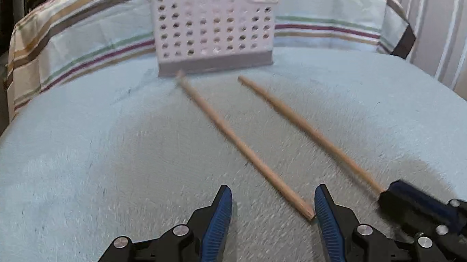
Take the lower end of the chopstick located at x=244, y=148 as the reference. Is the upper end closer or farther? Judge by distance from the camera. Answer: farther
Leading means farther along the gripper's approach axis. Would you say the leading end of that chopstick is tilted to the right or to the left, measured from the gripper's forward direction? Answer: left
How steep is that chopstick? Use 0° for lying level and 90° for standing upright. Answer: 1 degree
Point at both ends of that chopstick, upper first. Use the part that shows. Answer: x=178, y=77 and x=313, y=217
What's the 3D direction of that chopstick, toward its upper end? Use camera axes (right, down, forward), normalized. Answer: x=-0.50, y=-0.50, z=0.71
